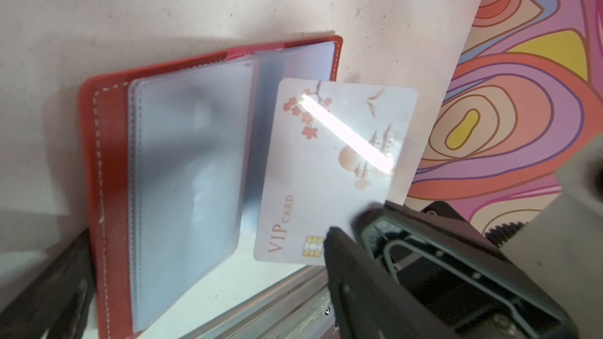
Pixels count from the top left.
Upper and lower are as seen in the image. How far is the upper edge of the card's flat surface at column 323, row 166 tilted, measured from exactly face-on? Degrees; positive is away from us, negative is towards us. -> -32
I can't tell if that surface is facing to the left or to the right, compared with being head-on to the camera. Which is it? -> To the right.
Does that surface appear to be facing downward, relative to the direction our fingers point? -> No.
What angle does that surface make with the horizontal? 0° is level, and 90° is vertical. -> 43 degrees.
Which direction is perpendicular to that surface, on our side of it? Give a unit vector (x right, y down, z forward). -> [0.24, 0.51, -0.82]
